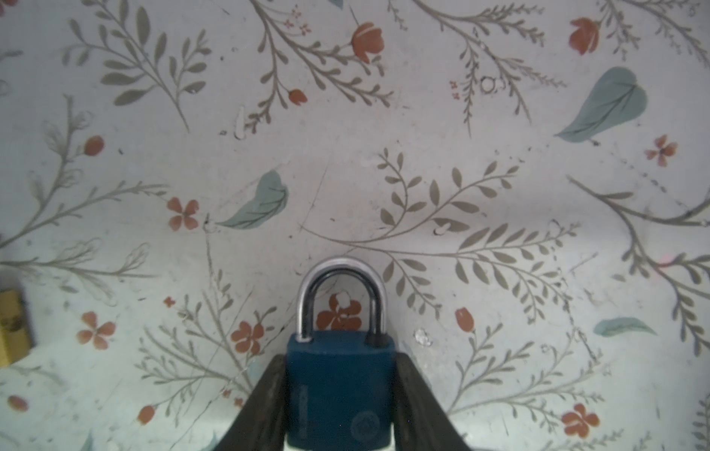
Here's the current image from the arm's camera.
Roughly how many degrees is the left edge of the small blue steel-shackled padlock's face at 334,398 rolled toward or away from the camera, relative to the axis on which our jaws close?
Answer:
1° away
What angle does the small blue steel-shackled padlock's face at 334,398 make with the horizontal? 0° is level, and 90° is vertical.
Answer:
1°
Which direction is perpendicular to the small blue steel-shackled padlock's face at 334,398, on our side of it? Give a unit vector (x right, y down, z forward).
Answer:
(0.05, 0.07, -1.00)
